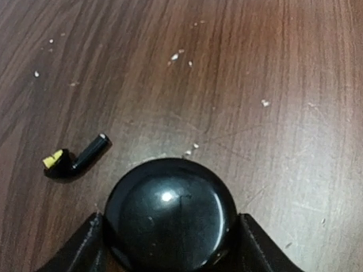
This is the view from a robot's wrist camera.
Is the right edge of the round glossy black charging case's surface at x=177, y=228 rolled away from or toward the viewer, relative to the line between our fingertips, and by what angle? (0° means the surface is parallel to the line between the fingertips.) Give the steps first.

Normal (right, down, forward): [0.01, -0.17, -0.99]
Line between the fingertips: [1.00, 0.00, 0.04]
Result: toward by 2 deg

